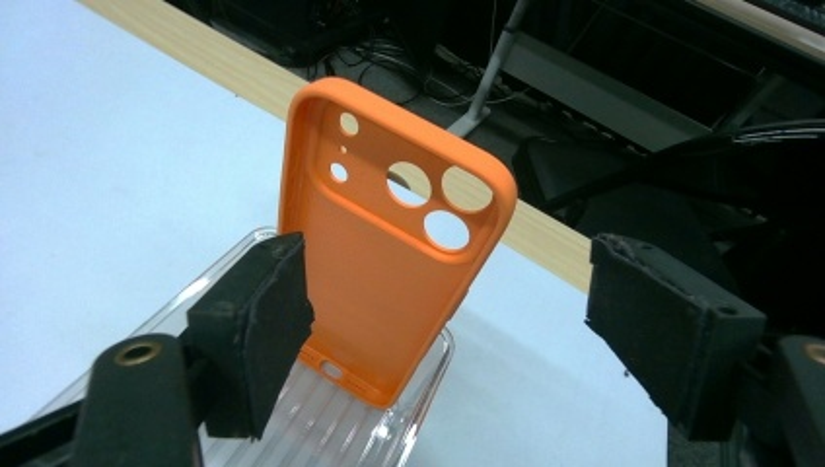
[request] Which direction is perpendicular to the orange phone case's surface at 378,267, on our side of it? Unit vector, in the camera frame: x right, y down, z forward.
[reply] [-0.41, 0.53, -0.74]
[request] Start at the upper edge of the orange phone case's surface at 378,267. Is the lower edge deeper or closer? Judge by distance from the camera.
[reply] deeper
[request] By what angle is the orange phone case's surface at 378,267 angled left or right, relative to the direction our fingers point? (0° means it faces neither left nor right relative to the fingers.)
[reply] 26° left
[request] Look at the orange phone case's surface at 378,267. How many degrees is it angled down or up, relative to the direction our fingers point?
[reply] 18° down
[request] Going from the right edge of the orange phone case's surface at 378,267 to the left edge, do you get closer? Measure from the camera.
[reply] no
